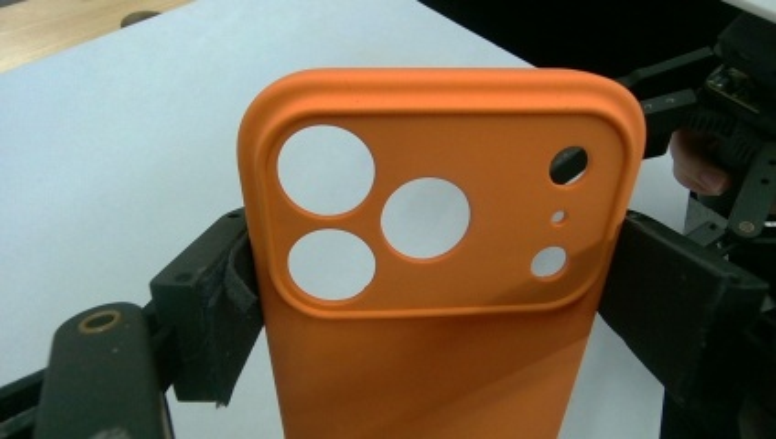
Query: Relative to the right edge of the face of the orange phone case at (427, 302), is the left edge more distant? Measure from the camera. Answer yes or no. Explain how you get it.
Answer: Normal (right, down, forward): (0.12, 0.38, -0.92)
Result: no
